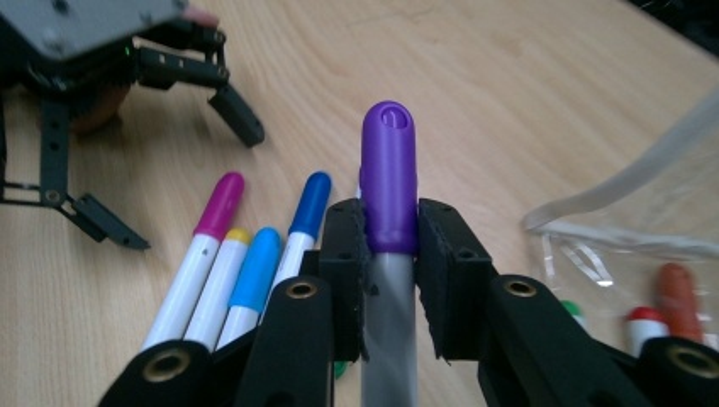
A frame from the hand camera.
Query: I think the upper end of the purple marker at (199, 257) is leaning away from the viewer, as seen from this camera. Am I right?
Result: Yes
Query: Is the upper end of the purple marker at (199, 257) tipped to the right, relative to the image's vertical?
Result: Yes
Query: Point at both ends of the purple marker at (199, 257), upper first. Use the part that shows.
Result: (234, 172) and (158, 354)
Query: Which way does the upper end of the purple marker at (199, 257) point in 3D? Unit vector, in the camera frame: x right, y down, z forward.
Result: [0.15, -0.83, 0.53]
